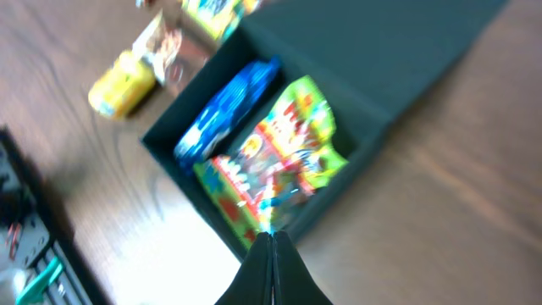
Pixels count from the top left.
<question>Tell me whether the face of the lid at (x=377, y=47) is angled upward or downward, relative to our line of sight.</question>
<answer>Upward.</answer>
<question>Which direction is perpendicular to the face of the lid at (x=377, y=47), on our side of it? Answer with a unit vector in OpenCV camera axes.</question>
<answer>x=0.02, y=-0.53, z=-0.85</answer>
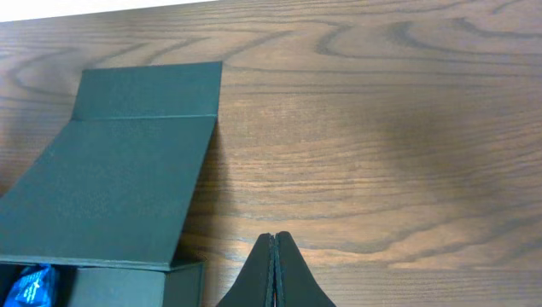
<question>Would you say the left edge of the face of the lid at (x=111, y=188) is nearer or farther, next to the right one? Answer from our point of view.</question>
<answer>Farther.</answer>
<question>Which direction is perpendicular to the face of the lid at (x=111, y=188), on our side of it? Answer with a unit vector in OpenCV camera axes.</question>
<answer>x=-0.09, y=-0.67, z=-0.73</answer>
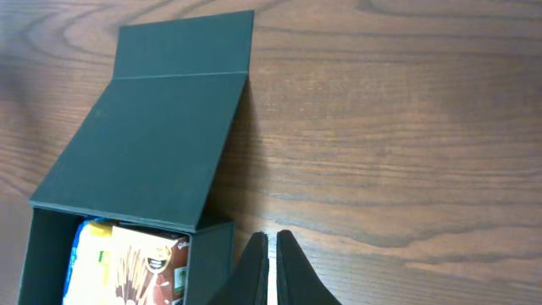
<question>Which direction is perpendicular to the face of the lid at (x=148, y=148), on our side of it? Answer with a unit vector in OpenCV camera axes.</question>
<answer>x=-0.22, y=-0.54, z=-0.81</answer>
